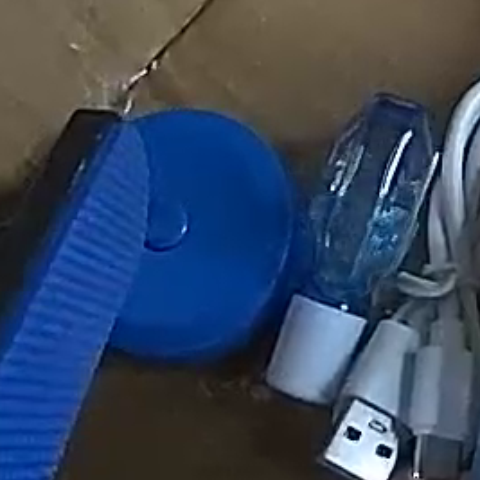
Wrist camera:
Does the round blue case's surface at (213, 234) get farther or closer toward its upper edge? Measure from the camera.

Farther

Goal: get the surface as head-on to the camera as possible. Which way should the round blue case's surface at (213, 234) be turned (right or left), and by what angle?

Turn it right by 21 deg

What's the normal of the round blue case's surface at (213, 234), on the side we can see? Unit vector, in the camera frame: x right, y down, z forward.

[-0.32, -0.31, -0.90]

